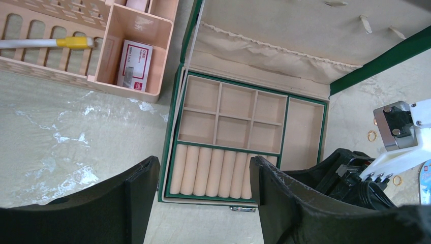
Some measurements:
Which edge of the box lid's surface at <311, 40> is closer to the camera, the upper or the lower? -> Upper.
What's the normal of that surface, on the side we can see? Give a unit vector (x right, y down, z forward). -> x=-0.06, y=0.95, z=-0.32
